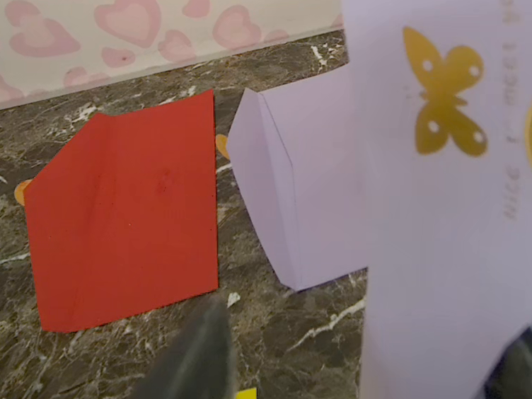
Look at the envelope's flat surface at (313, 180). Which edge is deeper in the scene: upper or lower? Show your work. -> Normal (right, down, forward): x=-0.22, y=-0.58, z=-0.78
Result: The upper edge.
